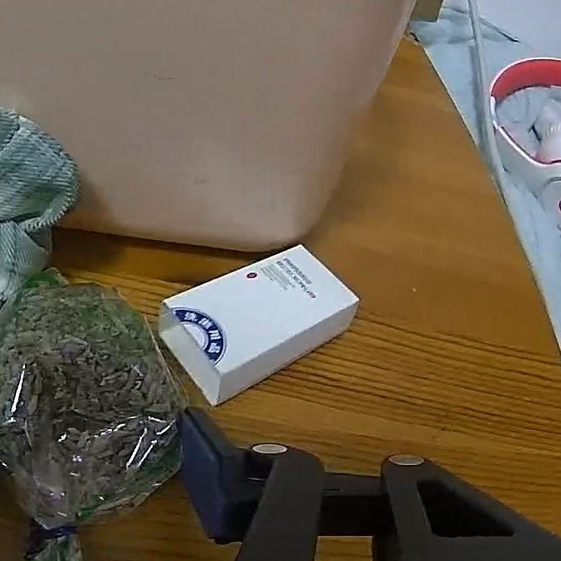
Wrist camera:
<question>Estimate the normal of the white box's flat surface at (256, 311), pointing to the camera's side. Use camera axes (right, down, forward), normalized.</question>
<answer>(0.26, -0.66, -0.70)</answer>
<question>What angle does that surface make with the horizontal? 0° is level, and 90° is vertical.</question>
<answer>2 deg</answer>
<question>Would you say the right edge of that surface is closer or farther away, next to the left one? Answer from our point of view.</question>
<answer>farther away</answer>
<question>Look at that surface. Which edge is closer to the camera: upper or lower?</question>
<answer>lower</answer>
